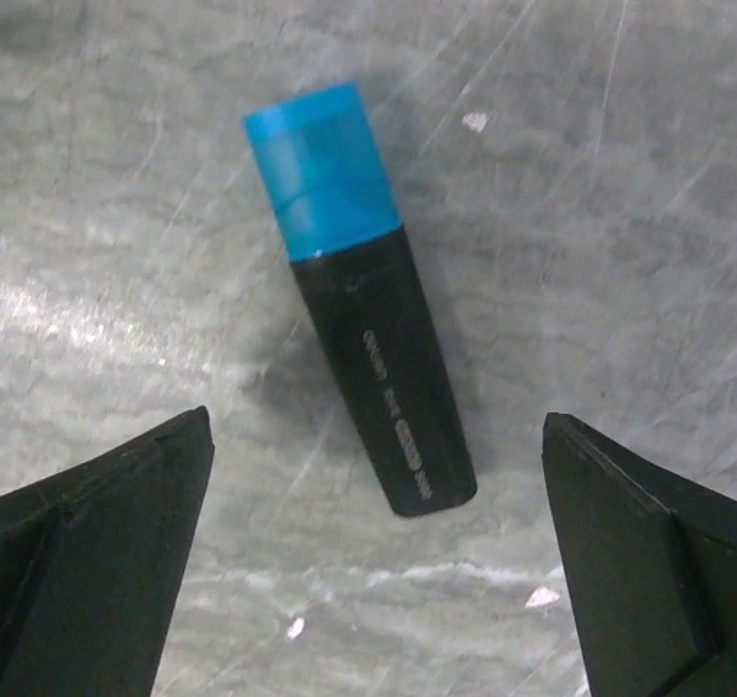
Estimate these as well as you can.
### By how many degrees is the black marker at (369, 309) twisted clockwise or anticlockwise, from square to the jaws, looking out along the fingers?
anticlockwise by 18°

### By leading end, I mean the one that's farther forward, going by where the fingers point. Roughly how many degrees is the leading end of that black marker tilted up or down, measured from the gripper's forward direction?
up by 61°

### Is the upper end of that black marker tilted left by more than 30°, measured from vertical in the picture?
no

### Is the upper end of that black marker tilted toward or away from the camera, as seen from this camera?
toward

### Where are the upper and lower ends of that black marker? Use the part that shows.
(299, 97) and (435, 513)

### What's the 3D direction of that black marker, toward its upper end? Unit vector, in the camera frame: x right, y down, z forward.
x=-0.30, y=-0.89, z=-0.33

